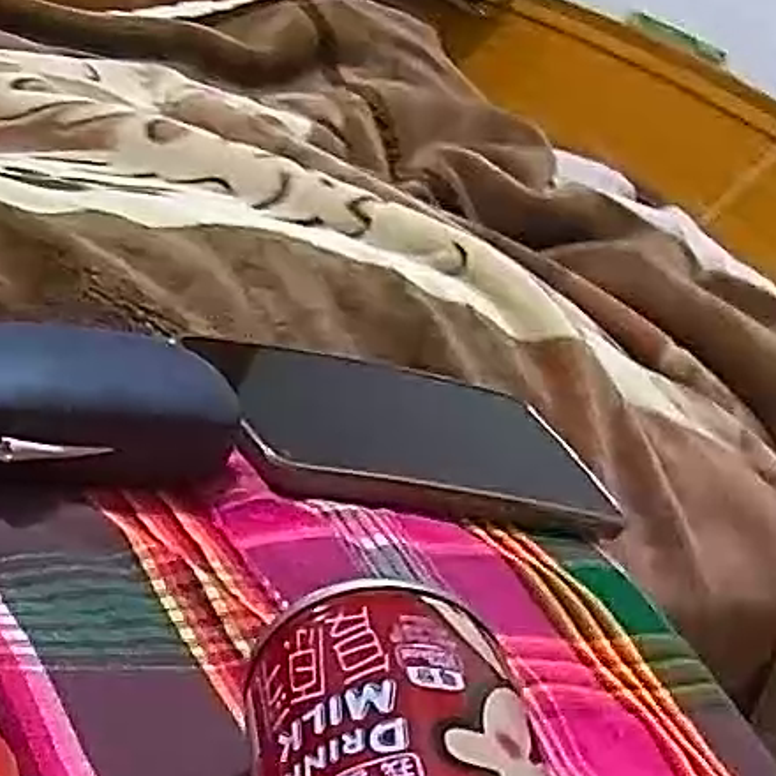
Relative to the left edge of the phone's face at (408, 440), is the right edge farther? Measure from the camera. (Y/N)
Y
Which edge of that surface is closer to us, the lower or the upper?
Lower
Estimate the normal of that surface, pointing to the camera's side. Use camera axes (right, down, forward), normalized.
(0.43, -0.82, -0.38)
